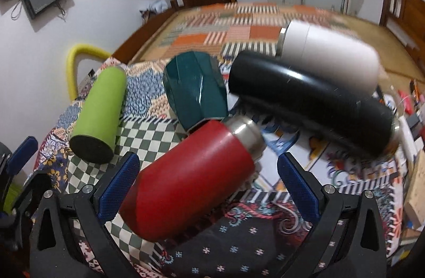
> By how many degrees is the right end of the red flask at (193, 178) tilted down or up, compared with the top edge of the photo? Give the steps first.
Ends: right (255, 123); left (128, 226)
Result: 39° up
